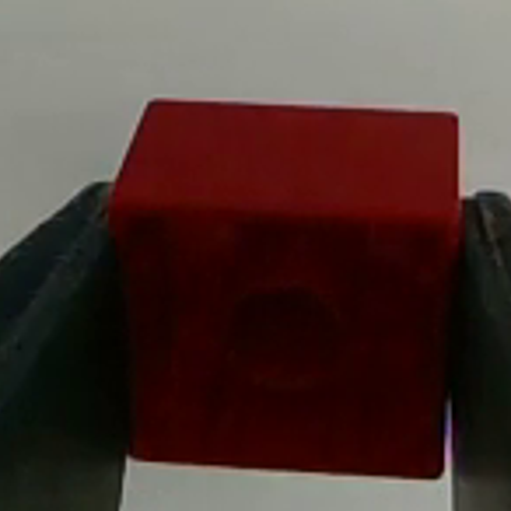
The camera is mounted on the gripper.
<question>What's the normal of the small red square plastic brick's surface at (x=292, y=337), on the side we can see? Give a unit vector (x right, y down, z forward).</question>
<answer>x=-0.12, y=0.53, z=-0.84</answer>
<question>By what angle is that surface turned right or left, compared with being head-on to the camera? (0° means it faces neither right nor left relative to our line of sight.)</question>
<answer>7° left.</answer>
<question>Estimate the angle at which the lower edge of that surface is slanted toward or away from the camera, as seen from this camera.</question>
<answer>36° away.</answer>
